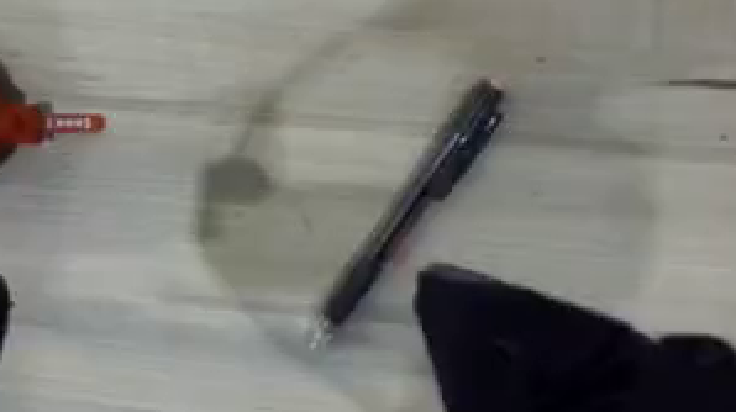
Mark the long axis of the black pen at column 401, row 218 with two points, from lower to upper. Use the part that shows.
column 308, row 343 and column 499, row 88
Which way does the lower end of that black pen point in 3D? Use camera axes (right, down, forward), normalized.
x=-0.58, y=0.80, z=0.13
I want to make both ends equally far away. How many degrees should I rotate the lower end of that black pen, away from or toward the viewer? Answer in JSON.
{"turn": "toward", "degrees": 7}
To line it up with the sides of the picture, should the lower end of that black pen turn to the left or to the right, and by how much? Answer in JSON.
{"turn": "right", "degrees": 37}
